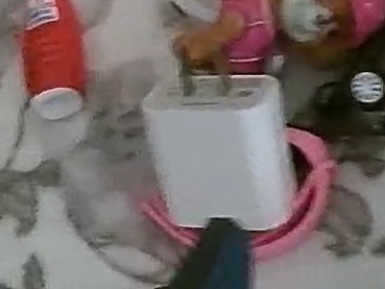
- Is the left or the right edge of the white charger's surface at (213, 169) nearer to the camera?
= the right edge
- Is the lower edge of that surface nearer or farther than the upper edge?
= farther
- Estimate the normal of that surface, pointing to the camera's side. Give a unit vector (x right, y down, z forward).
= [-0.32, 0.46, -0.83]
